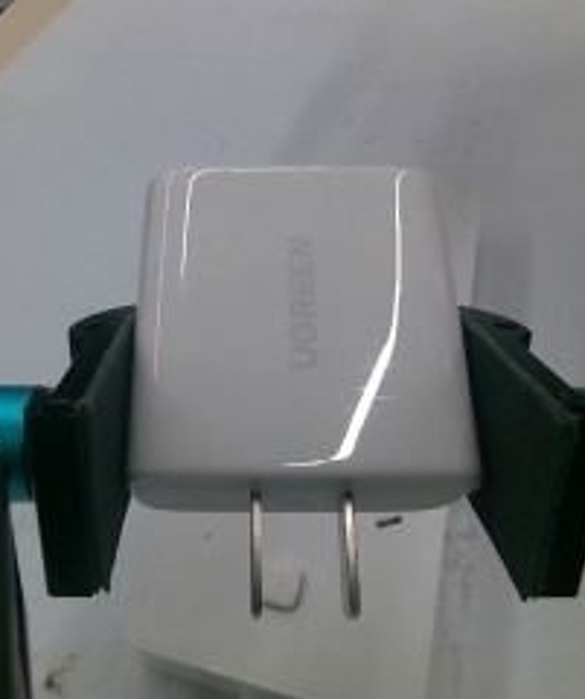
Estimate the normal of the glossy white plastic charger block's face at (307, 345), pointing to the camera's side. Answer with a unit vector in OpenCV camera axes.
(0.06, -0.41, -0.91)

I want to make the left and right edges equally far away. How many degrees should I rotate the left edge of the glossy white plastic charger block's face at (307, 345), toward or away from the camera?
Turn it away from the camera by 5 deg.

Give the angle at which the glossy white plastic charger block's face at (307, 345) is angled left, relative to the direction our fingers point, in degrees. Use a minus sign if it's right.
2

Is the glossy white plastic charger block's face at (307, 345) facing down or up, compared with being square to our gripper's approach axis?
Up.

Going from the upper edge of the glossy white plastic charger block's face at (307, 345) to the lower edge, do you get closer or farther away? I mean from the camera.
Closer.

